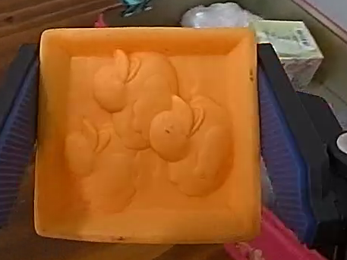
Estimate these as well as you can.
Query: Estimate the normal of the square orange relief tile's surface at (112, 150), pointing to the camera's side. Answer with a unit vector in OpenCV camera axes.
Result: x=-0.04, y=0.15, z=-0.99
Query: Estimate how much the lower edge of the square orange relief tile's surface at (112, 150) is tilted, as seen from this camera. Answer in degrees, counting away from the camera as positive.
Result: 11
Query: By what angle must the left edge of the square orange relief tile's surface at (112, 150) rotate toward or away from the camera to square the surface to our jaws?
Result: turn it toward the camera by 7 degrees
